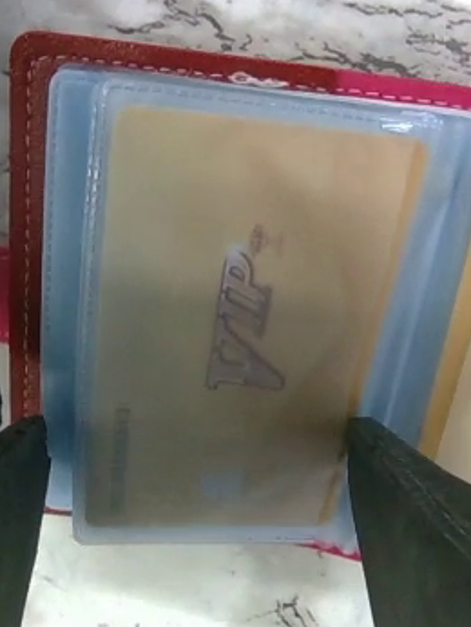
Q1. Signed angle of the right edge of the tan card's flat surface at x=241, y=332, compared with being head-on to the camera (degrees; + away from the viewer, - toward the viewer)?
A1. 1

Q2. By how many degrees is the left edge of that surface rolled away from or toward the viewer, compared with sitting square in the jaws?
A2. 0°.

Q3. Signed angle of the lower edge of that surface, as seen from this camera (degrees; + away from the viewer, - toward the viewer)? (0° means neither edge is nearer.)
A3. 26

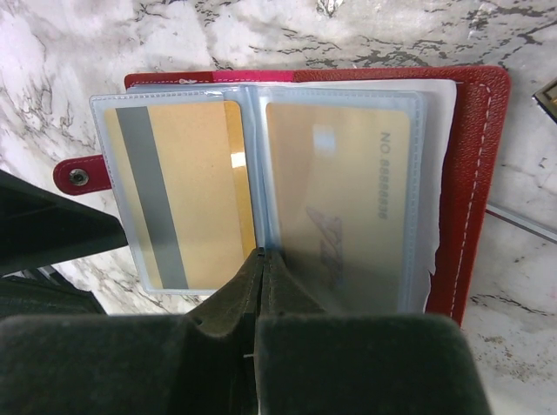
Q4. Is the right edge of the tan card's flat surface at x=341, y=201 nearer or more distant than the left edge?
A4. Nearer.

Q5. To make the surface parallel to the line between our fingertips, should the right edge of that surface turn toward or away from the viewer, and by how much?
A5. Turn it away from the viewer by 41°.

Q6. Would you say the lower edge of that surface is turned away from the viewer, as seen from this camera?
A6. Yep.

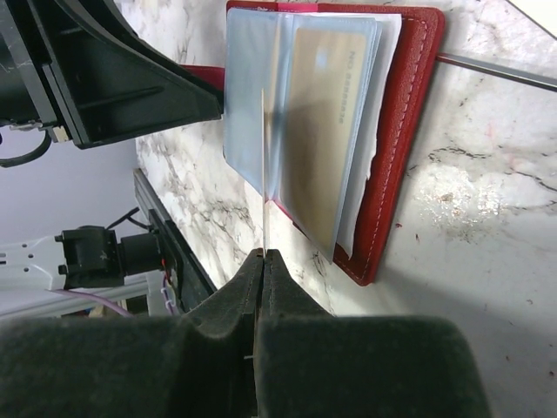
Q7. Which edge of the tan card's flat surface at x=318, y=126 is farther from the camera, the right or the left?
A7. Left.

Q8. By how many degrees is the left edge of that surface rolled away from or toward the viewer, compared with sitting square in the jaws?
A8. Away by 62°.

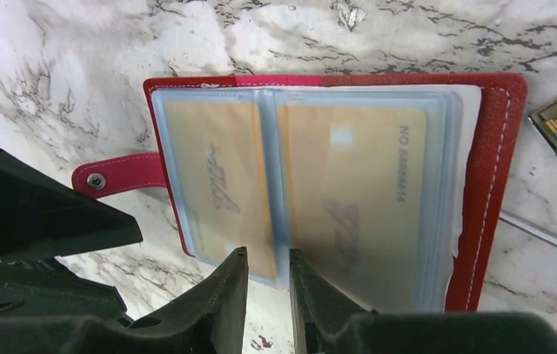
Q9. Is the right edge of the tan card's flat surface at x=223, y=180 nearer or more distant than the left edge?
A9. Nearer.

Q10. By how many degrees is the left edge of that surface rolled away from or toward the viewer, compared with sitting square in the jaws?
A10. Away by 32°.

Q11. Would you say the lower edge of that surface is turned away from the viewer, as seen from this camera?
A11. Yep.

